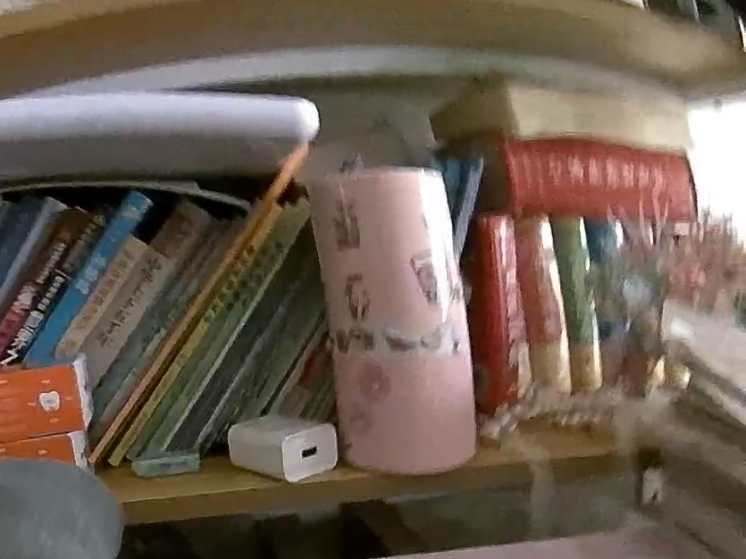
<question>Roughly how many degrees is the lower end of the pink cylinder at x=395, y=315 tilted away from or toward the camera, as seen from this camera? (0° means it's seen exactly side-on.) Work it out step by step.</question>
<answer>Ends: lower x=404, y=474; upper x=371, y=158
Axis, upper to lower (right, down, forward): (0.08, 1.00, 0.01)
Result: Away from the camera by 4 degrees.</answer>
